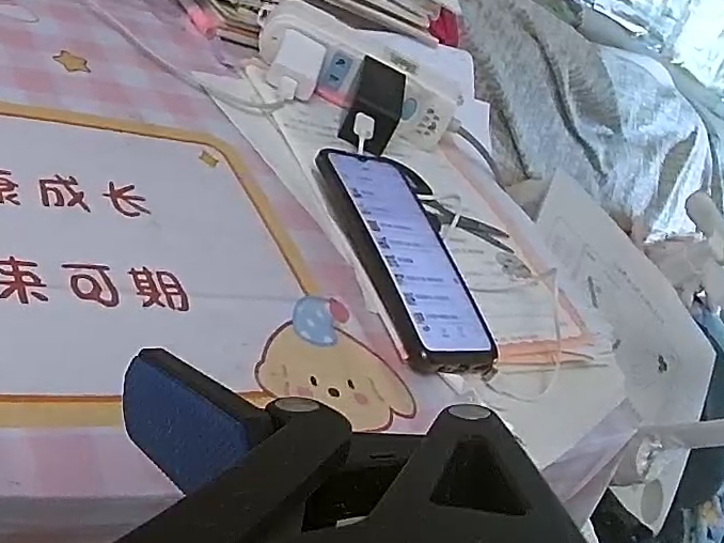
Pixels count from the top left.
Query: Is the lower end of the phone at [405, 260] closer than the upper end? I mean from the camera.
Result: yep
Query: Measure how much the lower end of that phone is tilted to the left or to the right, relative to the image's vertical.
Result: 28° to the right
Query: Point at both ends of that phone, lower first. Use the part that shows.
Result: [467, 385] and [336, 140]
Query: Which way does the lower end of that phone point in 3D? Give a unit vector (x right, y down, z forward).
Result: (0.42, 0.76, -0.50)
